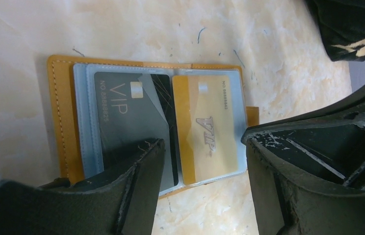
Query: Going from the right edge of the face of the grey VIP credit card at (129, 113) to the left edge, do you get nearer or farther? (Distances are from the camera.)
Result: nearer
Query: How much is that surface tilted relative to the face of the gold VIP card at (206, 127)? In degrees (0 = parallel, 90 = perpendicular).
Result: 10 degrees
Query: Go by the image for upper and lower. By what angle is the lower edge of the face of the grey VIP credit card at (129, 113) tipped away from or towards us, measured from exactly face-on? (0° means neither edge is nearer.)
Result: 2 degrees towards
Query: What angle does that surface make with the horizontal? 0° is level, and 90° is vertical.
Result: 1 degree
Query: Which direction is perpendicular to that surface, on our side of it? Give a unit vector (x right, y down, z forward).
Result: x=0.57, y=-0.01, z=-0.82
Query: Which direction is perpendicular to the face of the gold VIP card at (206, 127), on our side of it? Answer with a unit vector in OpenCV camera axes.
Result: x=0.43, y=-0.02, z=-0.90
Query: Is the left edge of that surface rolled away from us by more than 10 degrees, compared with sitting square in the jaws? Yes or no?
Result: no
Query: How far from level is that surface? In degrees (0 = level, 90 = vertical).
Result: 9 degrees
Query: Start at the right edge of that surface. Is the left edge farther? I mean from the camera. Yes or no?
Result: no
